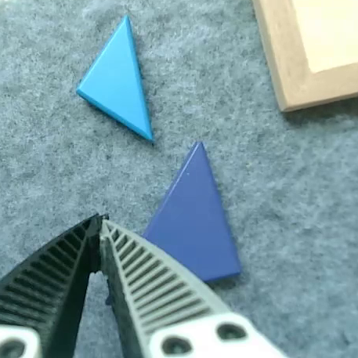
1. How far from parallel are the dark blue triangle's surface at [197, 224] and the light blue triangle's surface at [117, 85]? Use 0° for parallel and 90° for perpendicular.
1°
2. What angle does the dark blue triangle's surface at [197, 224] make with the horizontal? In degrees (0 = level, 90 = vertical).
1°
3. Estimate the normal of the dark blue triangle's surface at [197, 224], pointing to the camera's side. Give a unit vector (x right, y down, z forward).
[-0.02, -0.05, -1.00]
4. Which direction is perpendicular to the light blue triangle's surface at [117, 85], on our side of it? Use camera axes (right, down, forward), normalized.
[-0.03, -0.04, -1.00]
